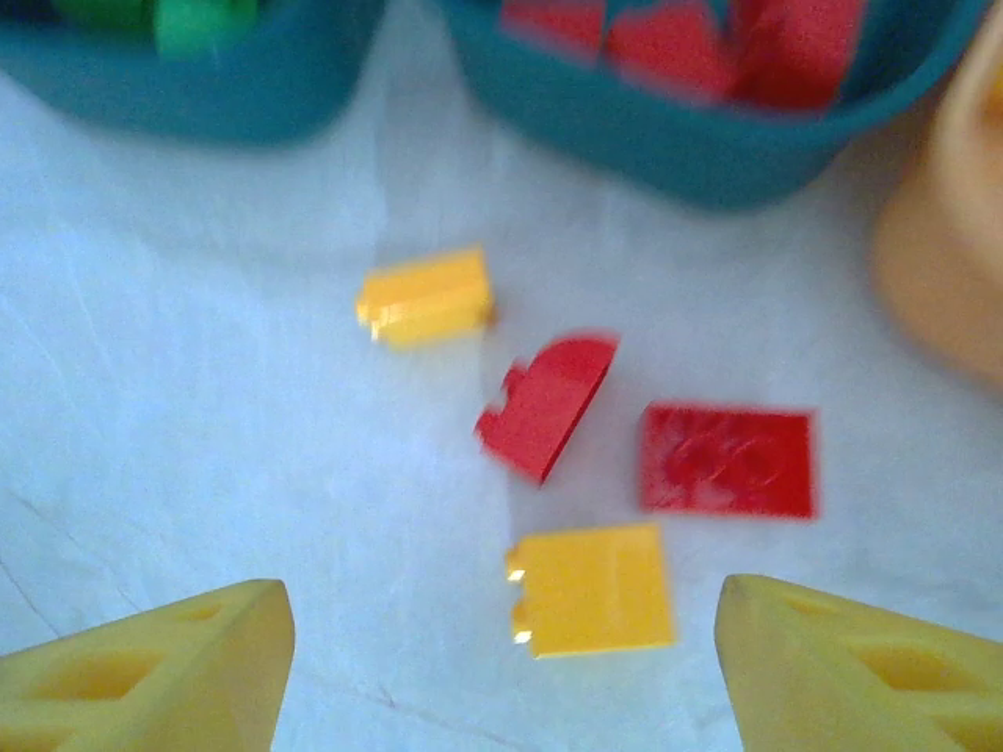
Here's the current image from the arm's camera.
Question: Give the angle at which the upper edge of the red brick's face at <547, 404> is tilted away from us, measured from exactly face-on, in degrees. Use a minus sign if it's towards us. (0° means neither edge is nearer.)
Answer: 13

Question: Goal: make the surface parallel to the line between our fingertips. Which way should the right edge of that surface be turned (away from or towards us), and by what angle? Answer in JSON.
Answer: {"turn": "away", "degrees": 4}

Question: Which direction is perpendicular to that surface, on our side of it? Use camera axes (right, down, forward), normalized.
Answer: [-0.08, -0.26, -0.96]

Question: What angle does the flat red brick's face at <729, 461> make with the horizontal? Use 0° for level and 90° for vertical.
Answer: 1°

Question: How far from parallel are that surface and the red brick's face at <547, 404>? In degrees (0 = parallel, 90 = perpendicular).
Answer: 1°

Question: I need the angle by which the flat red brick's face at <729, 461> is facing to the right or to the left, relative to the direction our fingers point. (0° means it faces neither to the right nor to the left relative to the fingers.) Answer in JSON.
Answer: {"direction": "left", "degrees": 7}

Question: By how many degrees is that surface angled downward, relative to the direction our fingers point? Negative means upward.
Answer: -41

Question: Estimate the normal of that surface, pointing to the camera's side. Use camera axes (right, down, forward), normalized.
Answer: [-0.09, -0.25, -0.96]

